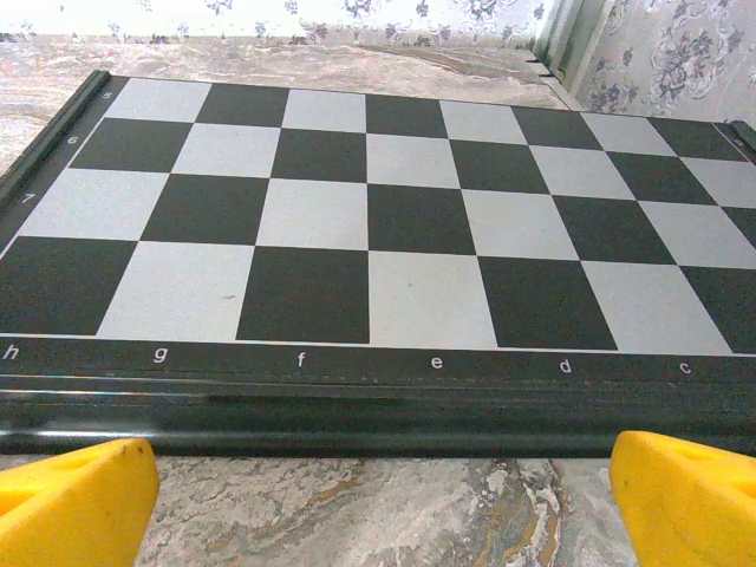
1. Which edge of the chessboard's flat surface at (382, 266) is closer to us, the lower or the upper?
the lower edge
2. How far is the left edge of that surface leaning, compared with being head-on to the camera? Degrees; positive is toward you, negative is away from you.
8
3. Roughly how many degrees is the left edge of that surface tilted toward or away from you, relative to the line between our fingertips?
6° toward me
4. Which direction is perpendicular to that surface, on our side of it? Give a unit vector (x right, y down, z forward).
x=0.09, y=-0.66, z=-0.75
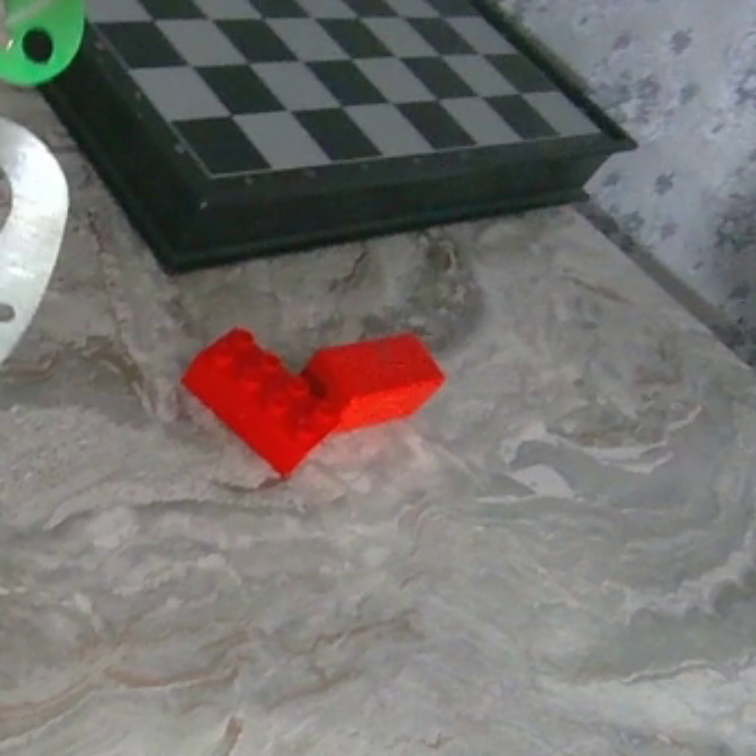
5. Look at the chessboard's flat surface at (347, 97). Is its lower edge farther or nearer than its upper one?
nearer
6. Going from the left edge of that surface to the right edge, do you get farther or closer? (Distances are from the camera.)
farther
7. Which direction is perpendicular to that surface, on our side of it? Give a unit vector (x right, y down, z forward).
x=0.52, y=-0.62, z=-0.59
